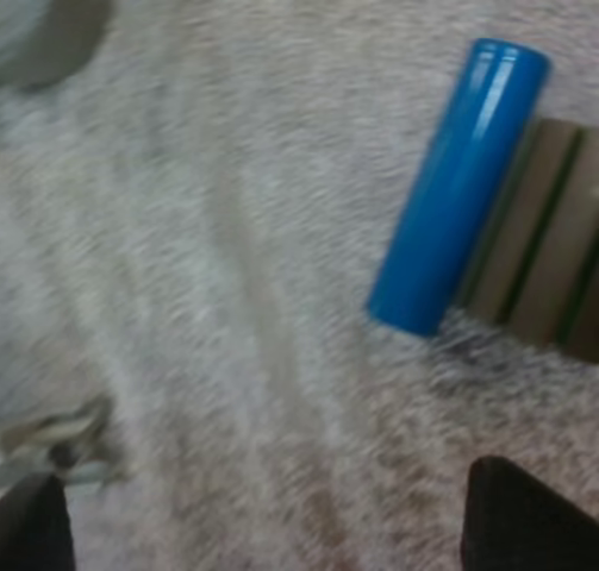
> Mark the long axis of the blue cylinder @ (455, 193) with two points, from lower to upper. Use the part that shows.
(400, 328) and (514, 44)
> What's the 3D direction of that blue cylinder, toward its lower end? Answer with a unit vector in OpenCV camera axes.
x=-0.33, y=0.93, z=0.18
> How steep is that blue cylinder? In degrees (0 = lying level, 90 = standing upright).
0°.
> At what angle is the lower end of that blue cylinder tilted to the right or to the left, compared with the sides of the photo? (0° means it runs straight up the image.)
22° to the left.
